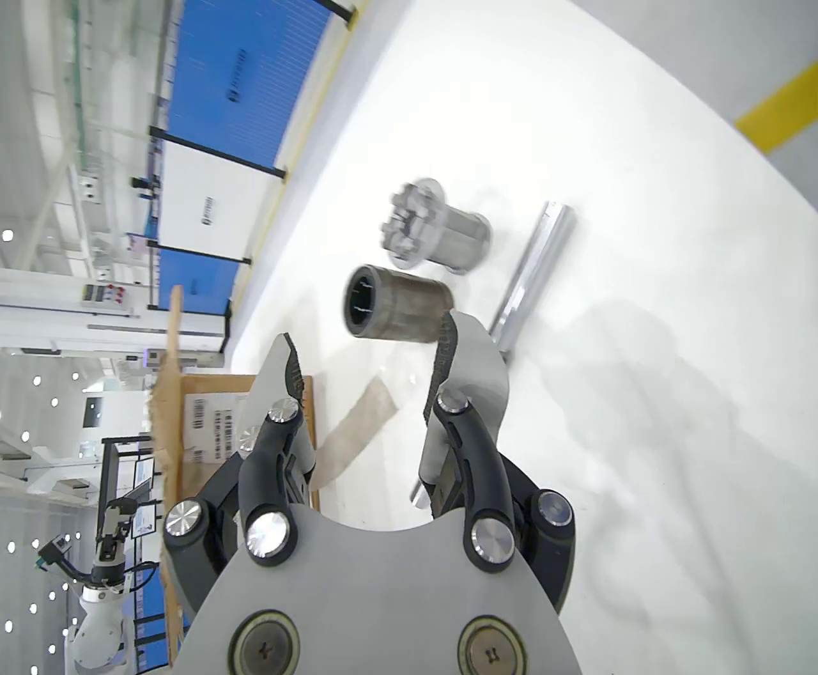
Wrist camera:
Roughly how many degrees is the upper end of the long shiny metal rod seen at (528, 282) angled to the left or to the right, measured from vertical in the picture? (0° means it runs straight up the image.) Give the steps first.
Ends: upper (566, 205); lower (493, 351)
Result: Right by 26°
